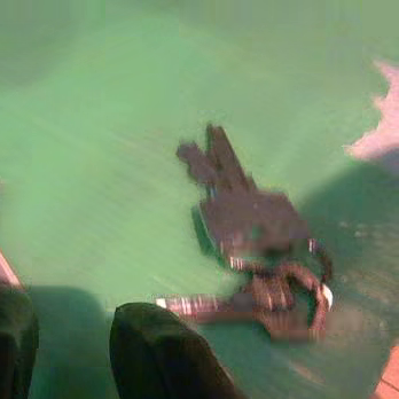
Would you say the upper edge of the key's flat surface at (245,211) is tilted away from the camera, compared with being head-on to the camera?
Yes.
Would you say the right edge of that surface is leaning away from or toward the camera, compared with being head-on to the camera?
Away.
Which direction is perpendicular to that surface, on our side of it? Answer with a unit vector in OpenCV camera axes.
(0.28, -0.68, -0.68)
